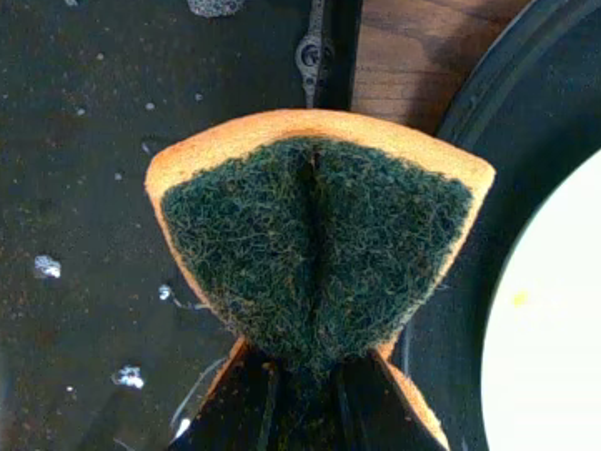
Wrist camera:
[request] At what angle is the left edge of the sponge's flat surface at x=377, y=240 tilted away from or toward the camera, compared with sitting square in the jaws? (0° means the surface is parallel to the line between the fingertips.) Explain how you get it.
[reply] Normal (right, down, forward): [-0.04, -0.06, -1.00]
Line between the fingertips: [1.00, 0.01, -0.01]
Result: Away by 2 degrees.
